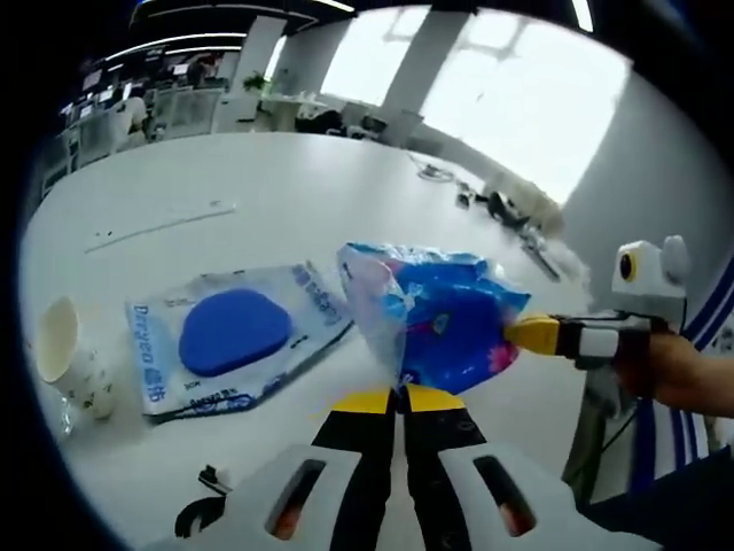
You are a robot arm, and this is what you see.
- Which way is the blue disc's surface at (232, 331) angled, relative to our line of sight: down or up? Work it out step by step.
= Normal (right, down, forward): (0.34, -0.68, -0.65)
Result: up
